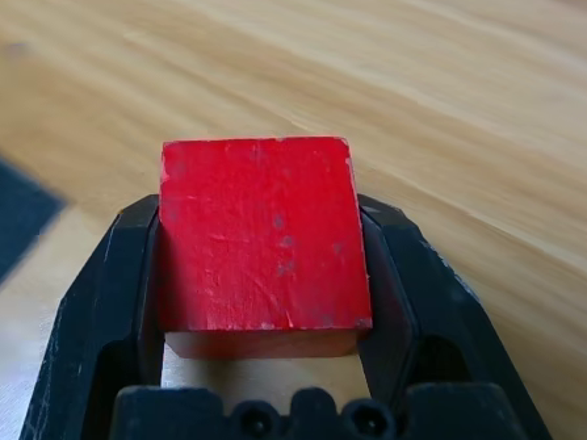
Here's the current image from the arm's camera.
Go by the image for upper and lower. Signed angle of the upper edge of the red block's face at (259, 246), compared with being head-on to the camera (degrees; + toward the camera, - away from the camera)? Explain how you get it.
Normal (right, down, forward): [0.10, -0.37, -0.92]
Result: -19
